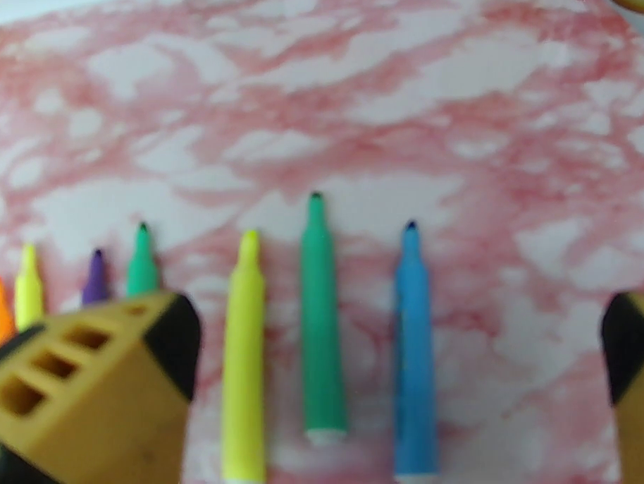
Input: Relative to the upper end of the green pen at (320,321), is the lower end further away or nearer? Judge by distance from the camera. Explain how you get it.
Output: Ends: lower (329,444); upper (316,193)
Axis, upper to lower (right, down, forward): [0.02, 0.82, -0.57]
Result: Nearer
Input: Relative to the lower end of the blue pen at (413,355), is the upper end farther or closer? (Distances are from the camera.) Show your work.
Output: Ends: upper (410,221); lower (416,482)
Axis, lower to upper (right, down, forward): [0.10, -0.83, 0.55]
Result: Farther
